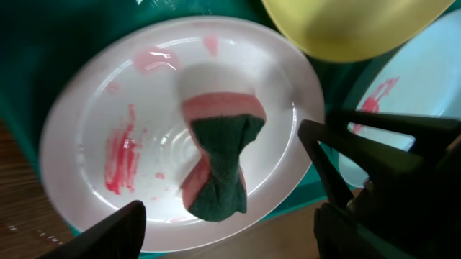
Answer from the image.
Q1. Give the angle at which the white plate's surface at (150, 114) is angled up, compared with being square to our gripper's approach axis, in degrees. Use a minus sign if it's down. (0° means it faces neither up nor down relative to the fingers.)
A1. -7

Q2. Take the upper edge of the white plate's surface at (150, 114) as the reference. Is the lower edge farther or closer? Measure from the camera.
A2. farther

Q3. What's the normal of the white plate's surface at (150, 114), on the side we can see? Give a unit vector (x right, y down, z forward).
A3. (0.34, 0.52, -0.79)

